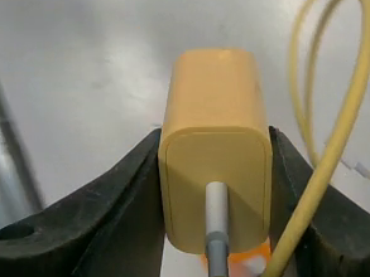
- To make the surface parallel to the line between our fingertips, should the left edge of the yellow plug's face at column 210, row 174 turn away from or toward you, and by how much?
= Turn it 2 degrees away from me
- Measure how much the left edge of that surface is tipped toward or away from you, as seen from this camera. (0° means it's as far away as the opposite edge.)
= 1 degree away
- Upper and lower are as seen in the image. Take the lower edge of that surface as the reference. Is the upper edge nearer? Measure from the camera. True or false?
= True
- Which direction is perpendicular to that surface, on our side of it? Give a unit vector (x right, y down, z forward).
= [-0.06, 0.49, -0.87]
